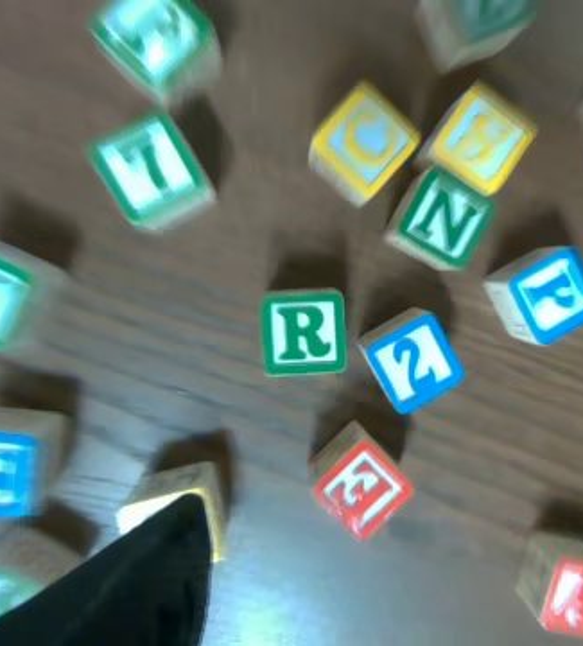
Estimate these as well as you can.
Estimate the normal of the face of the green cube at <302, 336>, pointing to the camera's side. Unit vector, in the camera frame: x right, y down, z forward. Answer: (-0.01, 0.09, -1.00)
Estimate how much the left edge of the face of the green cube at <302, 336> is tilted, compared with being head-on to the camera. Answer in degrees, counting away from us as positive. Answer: -1
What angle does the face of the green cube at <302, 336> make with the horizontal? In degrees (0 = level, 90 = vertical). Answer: 0°
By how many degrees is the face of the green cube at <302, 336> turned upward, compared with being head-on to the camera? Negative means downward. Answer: -6
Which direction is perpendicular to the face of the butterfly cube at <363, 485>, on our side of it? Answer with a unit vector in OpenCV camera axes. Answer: (0.00, 0.07, -1.00)
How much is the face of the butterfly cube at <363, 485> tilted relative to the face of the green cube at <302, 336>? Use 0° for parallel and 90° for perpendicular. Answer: 1°
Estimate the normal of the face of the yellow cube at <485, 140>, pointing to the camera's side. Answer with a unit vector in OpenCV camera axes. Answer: (0.00, 0.08, -1.00)
